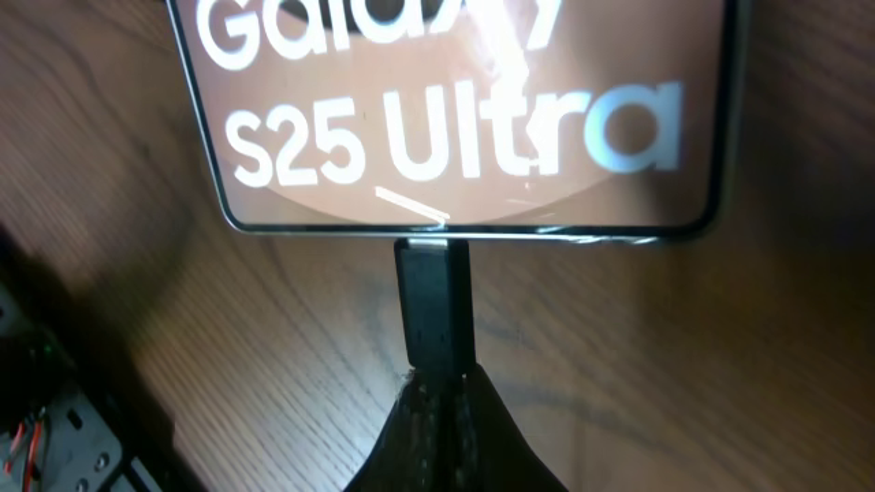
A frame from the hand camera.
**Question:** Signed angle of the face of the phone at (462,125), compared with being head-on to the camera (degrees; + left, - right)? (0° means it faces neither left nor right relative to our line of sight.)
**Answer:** 12

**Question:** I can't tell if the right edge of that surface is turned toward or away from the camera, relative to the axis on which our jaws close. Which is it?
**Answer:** toward

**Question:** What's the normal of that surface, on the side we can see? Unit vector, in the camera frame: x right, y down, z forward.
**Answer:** [-0.26, 0.38, -0.89]

